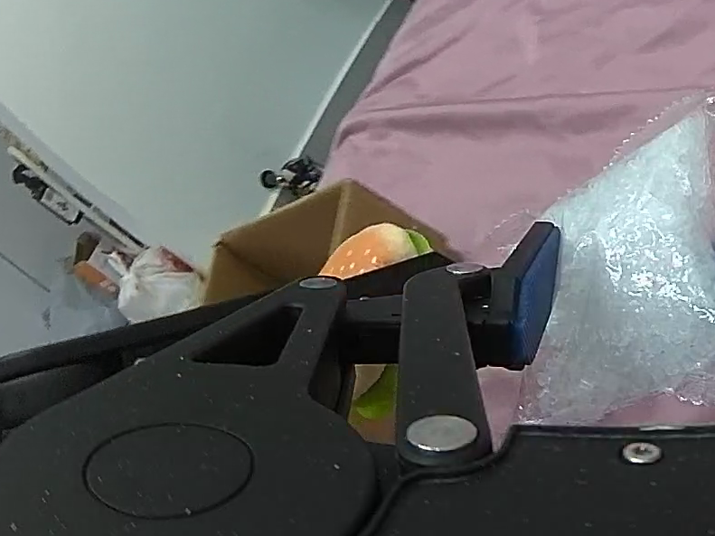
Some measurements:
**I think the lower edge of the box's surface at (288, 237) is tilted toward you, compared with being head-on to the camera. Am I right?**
no

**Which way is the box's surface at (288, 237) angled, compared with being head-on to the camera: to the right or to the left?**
left

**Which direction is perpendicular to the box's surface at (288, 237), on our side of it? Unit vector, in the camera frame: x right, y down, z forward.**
x=-0.25, y=0.84, z=-0.49

